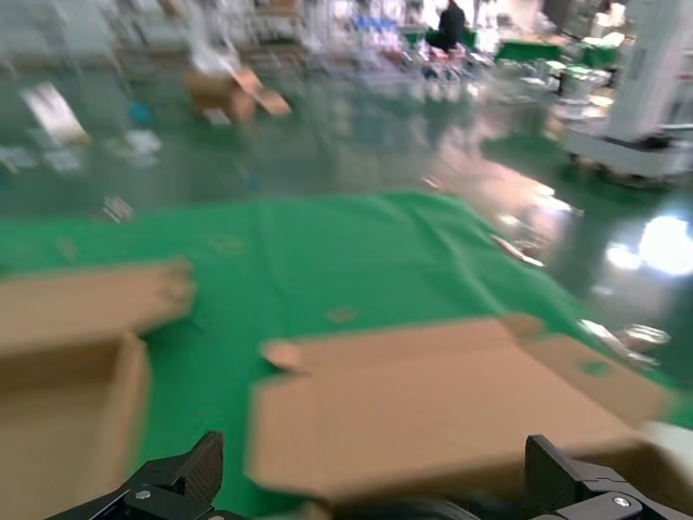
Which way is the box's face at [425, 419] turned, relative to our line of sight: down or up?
up
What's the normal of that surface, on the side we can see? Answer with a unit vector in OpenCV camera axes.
x=-0.07, y=-0.96, z=-0.29
